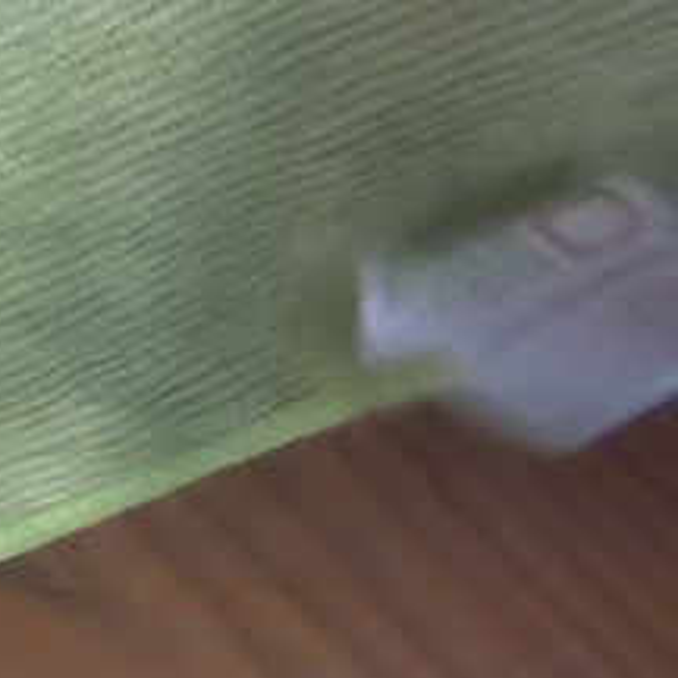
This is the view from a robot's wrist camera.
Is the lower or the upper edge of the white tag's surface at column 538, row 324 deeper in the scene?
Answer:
the lower edge
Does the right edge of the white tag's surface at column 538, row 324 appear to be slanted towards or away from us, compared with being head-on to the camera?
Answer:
away from us
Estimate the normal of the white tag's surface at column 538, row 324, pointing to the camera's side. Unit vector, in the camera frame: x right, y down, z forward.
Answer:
x=0.24, y=0.39, z=-0.89
